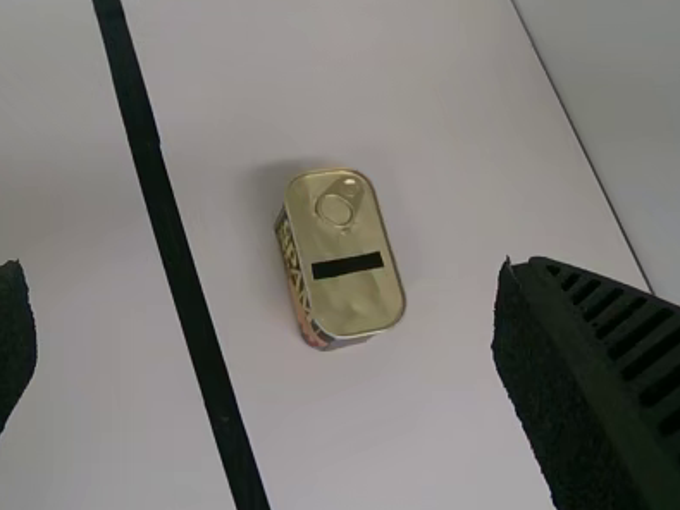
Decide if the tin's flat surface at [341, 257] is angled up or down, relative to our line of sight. up
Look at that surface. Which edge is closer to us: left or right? left
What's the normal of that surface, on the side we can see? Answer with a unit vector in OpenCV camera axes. [0.25, -0.31, -0.92]
